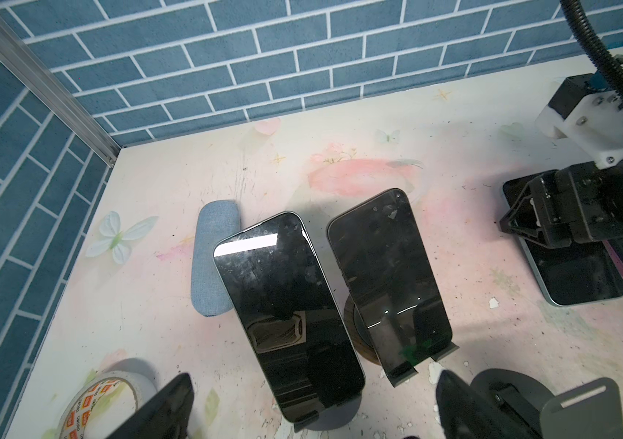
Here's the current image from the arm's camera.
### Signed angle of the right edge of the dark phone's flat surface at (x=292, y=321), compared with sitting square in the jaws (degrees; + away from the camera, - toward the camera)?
3

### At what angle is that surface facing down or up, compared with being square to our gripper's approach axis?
Up by 22 degrees.

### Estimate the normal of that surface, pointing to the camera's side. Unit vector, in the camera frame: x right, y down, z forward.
x=0.06, y=0.00, z=-1.00

